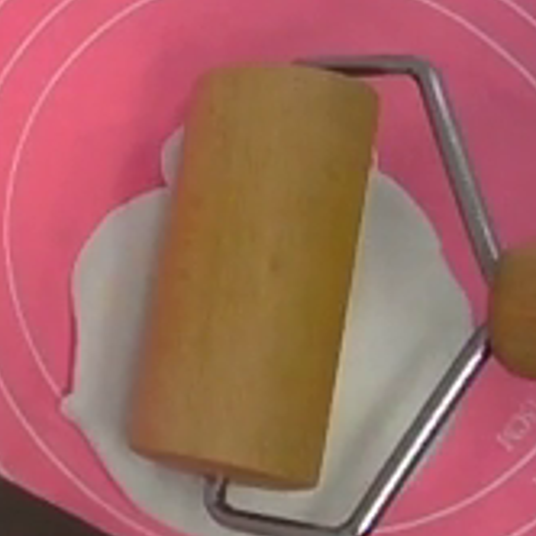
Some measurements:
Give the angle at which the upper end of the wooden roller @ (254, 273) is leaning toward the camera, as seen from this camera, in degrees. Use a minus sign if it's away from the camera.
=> -7
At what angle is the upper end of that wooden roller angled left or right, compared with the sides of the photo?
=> 8 deg right
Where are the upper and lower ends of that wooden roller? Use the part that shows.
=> (283, 64) and (225, 480)
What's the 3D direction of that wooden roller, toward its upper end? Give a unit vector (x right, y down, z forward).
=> (0.13, -0.98, 0.13)
